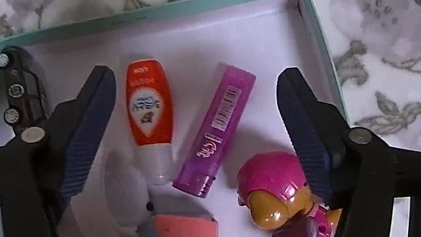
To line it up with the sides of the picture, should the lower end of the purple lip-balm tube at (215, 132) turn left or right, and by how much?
turn it right by 22 degrees
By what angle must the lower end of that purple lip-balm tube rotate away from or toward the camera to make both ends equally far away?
turn it away from the camera by 3 degrees
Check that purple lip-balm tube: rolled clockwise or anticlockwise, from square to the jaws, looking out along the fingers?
clockwise
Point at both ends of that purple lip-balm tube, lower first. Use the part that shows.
(189, 194) and (240, 68)
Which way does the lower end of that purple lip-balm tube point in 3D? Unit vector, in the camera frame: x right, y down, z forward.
[-0.36, 0.93, -0.08]
